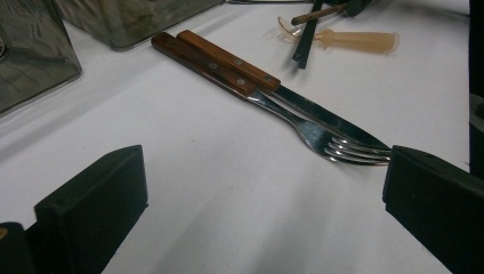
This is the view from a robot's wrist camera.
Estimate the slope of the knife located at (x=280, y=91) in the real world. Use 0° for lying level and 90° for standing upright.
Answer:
2 degrees
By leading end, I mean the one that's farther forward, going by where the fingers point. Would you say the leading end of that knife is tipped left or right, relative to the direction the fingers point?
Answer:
left
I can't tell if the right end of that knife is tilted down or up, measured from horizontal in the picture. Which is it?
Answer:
down
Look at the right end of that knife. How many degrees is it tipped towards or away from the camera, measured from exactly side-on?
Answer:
14 degrees towards the camera
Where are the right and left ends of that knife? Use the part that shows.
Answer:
(x=385, y=153) and (x=179, y=32)
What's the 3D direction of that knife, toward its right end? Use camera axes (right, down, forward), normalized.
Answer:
[0.81, 0.54, -0.23]
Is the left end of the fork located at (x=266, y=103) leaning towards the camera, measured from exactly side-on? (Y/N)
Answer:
N
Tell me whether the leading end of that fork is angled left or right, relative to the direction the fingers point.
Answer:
left
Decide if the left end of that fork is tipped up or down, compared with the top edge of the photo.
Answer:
up
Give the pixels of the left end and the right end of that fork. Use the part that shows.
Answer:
(x=154, y=34) and (x=379, y=174)
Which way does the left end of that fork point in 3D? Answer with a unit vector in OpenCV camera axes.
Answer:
[-0.80, -0.55, 0.25]
